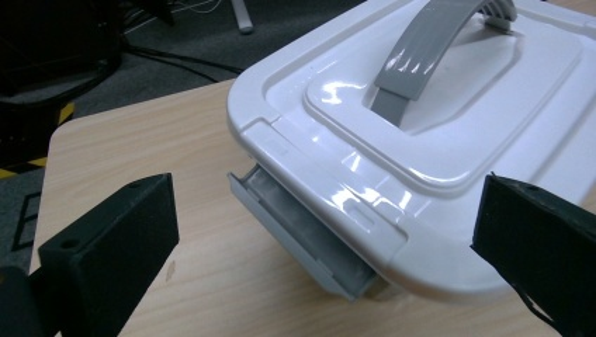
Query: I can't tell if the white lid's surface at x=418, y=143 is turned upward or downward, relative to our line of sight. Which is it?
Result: upward
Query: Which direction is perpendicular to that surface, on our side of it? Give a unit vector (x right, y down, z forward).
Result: (-0.03, -0.57, -0.82)
